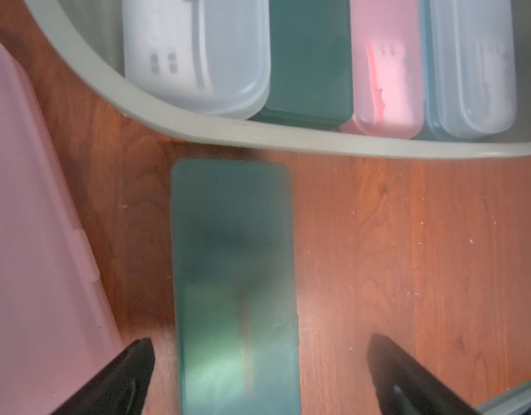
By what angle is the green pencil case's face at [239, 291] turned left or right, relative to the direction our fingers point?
Right by 21 deg.
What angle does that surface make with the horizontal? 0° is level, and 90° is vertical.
1 deg.
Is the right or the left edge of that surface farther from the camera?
Right.
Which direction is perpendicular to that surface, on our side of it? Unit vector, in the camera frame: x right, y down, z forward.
(0.33, -0.05, -0.94)
